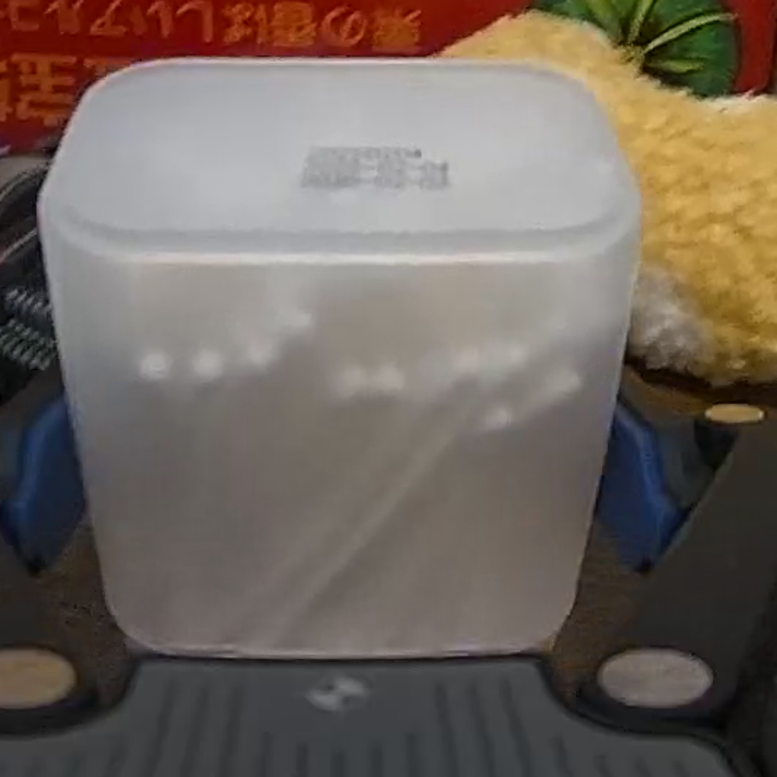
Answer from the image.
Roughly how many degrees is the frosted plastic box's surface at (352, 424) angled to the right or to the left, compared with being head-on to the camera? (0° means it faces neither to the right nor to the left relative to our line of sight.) right by 1 degree
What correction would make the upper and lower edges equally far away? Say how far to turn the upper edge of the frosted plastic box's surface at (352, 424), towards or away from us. turn it away from us by 39 degrees
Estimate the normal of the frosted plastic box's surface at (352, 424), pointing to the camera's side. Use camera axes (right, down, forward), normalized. x=0.05, y=0.60, z=-0.80
